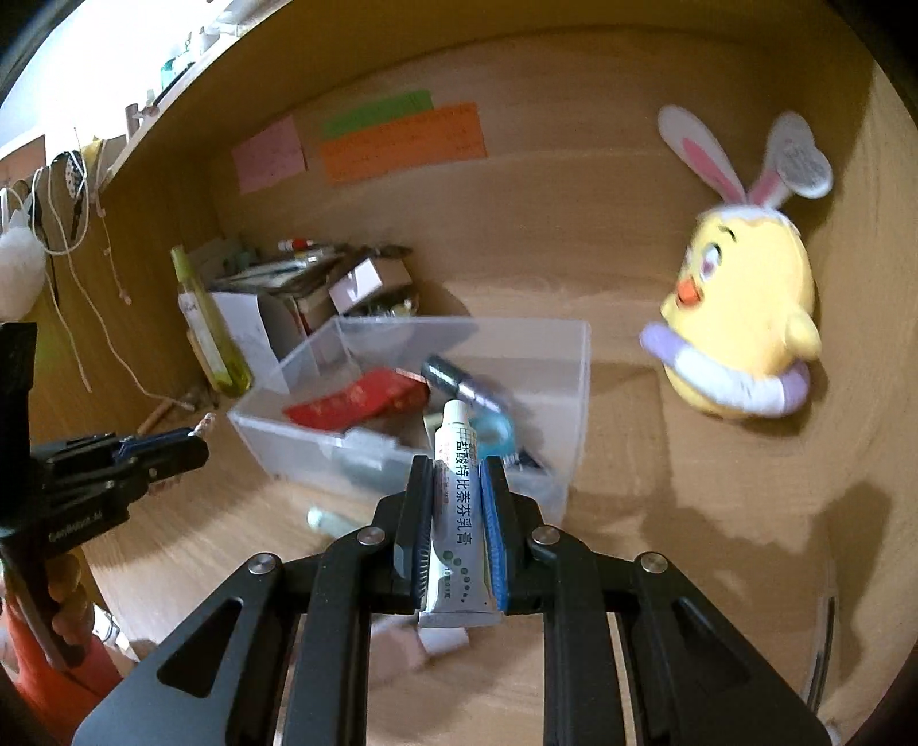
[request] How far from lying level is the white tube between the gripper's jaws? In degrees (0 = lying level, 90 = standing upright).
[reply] 4 deg
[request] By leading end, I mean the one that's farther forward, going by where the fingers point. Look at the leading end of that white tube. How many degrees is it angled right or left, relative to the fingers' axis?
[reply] 1 deg left
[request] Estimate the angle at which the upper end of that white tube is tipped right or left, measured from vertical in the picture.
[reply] 1 deg left
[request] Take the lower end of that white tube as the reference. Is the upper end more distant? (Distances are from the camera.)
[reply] yes
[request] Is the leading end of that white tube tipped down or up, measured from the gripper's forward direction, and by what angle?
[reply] 16 deg up
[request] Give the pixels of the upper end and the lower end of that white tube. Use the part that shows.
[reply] <454, 400> and <459, 627>
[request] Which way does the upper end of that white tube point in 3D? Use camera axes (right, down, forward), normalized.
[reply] (-0.03, -0.50, 0.87)
